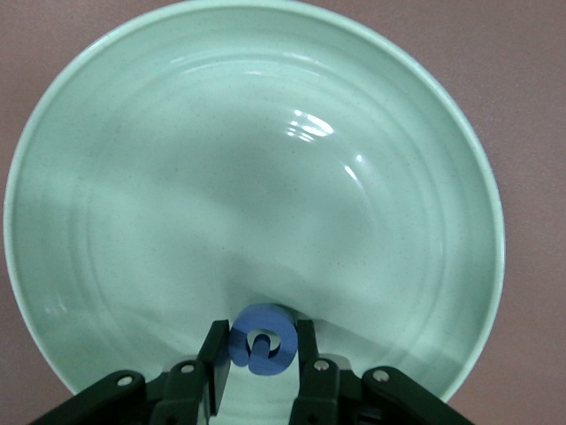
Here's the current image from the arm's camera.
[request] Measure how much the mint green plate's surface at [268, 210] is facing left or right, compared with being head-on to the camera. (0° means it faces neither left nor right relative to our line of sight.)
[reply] Left by 8 degrees
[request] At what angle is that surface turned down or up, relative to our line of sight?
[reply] Down by 11 degrees
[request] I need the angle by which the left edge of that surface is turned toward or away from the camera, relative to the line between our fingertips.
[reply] Away from the camera by 6 degrees
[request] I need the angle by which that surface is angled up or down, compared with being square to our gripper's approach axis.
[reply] Down by 5 degrees
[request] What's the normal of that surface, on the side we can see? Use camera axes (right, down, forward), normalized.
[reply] [-0.10, 0.20, -0.97]
